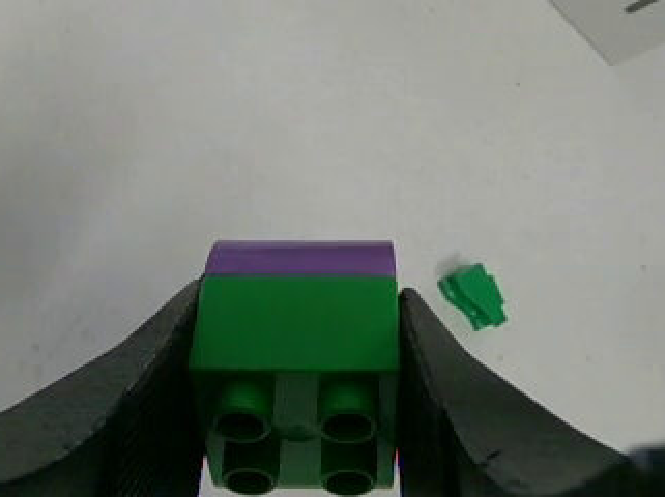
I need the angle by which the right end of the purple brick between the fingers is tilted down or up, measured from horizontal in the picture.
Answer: 0°
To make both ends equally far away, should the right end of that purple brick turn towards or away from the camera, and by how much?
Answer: turn it away from the camera by 5°
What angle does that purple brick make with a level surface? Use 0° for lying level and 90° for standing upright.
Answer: 37°
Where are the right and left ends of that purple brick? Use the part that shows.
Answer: (x=394, y=259) and (x=206, y=259)
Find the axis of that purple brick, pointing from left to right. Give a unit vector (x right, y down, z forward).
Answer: [1.00, 0.00, -0.05]
